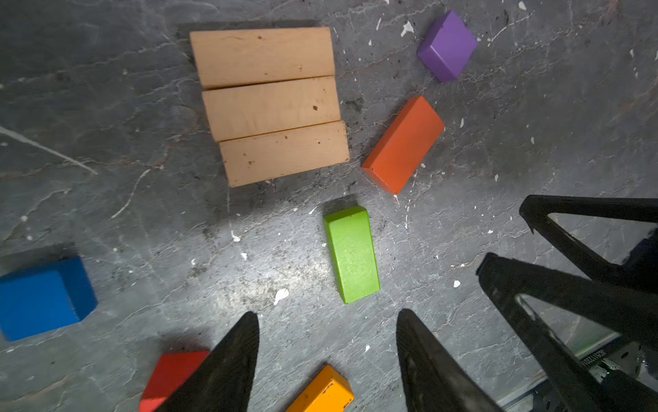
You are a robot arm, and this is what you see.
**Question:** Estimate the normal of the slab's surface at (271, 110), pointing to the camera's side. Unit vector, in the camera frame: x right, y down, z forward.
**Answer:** [0.29, 0.21, -0.93]

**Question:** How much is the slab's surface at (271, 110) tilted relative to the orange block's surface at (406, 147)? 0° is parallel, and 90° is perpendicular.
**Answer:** 0 degrees

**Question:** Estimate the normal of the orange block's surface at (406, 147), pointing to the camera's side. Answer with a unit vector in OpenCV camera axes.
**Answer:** [0.29, 0.20, -0.94]

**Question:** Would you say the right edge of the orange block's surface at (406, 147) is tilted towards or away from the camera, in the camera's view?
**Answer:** Away

